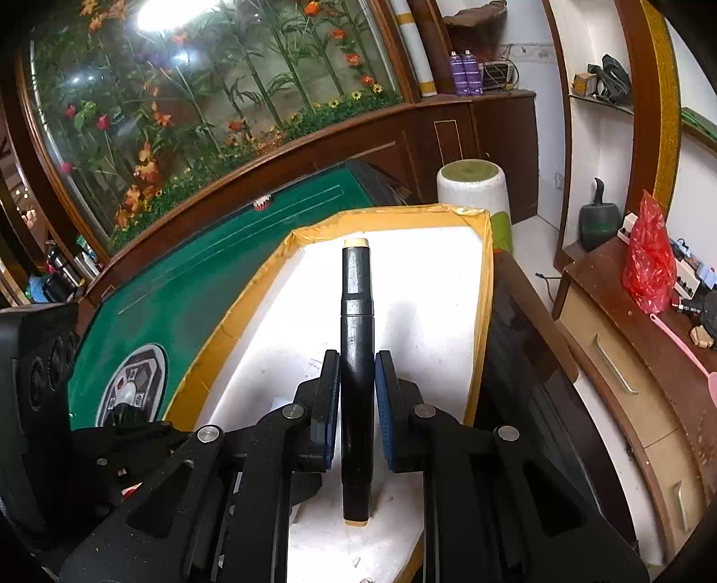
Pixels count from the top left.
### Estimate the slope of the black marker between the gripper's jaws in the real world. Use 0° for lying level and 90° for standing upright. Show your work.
Ends: lower (356, 525); upper (359, 238)
Axis, upper to lower (right, down, forward): [-0.01, 0.98, -0.19]
Up: [-0.31, -0.68, -0.67]
Result: 32°

